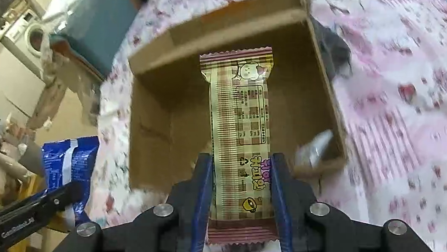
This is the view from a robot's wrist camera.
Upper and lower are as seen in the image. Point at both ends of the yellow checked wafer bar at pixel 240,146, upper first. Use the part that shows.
239,47 and 241,244
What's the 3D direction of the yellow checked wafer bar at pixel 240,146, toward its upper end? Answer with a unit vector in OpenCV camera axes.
(0.01, -0.99, 0.12)
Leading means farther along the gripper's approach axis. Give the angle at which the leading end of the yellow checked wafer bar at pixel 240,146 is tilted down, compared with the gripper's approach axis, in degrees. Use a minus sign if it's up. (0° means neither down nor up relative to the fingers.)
-61
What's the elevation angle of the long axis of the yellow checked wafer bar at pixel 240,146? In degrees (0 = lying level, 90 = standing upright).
24 deg.
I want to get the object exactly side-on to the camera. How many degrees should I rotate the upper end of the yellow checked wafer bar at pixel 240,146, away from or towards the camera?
Turn it towards the camera by 3 deg.
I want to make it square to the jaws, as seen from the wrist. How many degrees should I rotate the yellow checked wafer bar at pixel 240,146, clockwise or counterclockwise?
Turn it clockwise by 1 deg.
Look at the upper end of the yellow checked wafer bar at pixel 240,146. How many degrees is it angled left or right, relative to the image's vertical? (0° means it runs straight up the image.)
0 deg.
